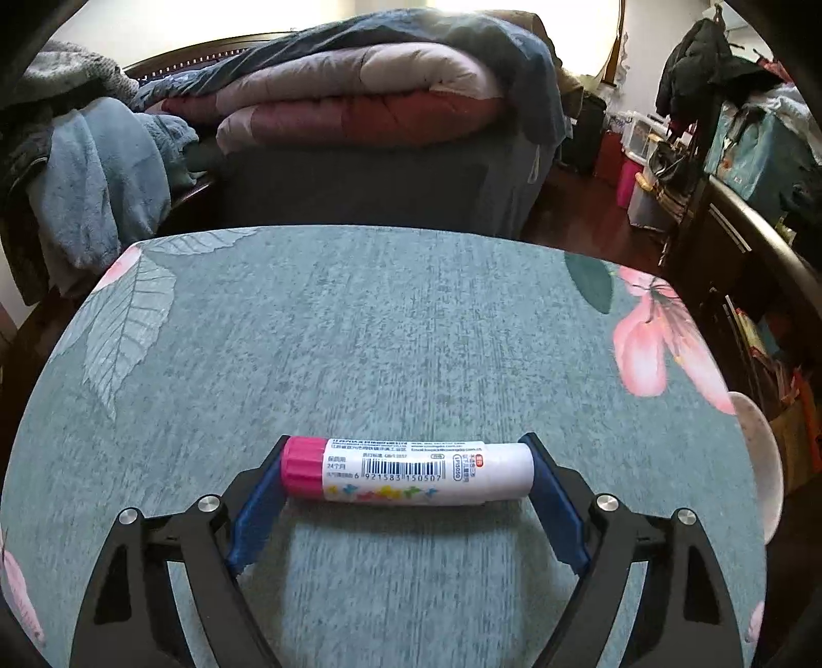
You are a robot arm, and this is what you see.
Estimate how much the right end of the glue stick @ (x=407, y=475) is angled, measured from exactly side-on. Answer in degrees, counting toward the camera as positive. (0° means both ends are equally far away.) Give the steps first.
Ends: right (x=533, y=474); left (x=280, y=463)
Axis, left to right (right, down, forward): (1.00, 0.07, 0.05)
Result: -4
